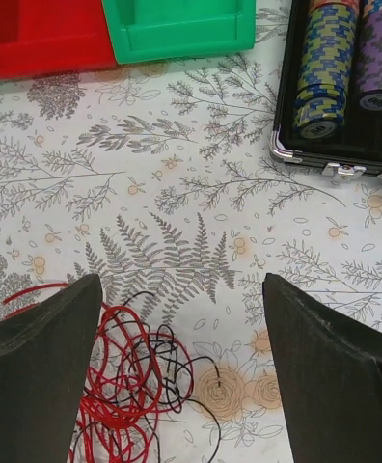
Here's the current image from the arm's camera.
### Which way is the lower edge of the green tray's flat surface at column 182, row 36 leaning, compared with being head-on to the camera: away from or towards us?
Away

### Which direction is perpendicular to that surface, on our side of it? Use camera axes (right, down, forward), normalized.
[0.02, 0.77, -0.64]

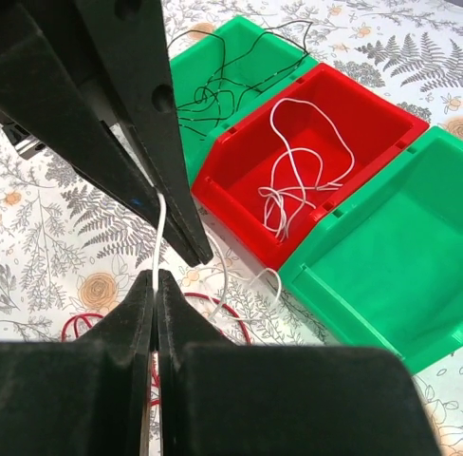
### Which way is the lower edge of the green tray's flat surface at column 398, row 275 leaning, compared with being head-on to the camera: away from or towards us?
Towards

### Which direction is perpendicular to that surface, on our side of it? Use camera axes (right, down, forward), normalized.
[0.01, -0.45, -0.89]

